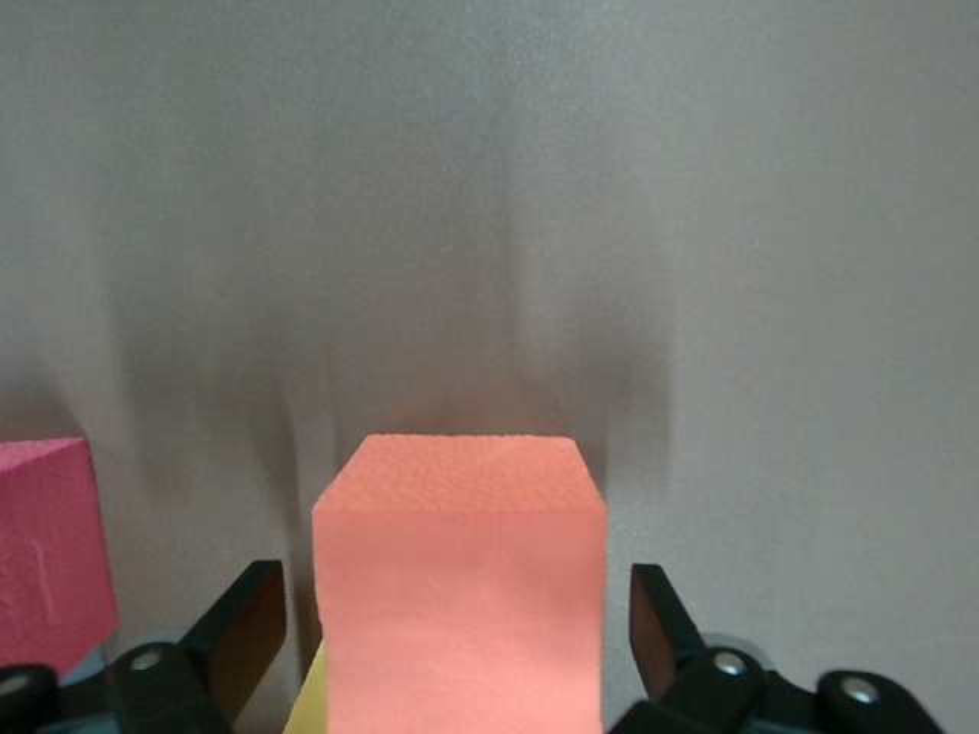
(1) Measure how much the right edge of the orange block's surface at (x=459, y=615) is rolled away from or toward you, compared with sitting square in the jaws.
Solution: Away from me by 1 degree
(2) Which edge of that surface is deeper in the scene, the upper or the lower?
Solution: The lower edge
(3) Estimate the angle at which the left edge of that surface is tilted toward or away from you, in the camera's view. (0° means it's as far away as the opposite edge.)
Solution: Away from me by 2 degrees
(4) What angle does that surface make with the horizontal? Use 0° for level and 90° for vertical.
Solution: 1 degree
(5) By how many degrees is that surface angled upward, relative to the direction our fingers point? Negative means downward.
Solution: -2
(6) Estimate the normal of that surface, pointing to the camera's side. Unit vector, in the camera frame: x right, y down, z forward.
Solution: x=0.01, y=0.11, z=-0.99
